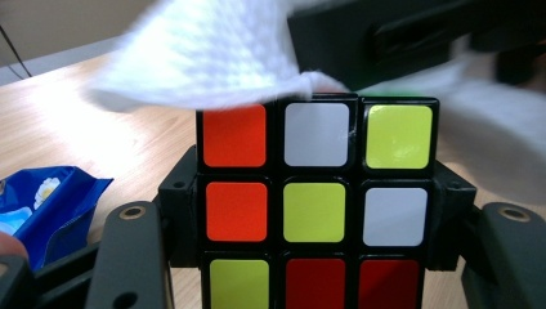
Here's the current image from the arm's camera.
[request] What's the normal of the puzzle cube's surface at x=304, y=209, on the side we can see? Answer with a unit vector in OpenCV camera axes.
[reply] x=-0.02, y=0.13, z=-0.99
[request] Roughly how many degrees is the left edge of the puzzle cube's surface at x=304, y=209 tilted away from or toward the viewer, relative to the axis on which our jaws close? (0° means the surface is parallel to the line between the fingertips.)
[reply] 1° away
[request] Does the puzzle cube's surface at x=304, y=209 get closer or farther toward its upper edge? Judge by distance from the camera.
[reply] Closer
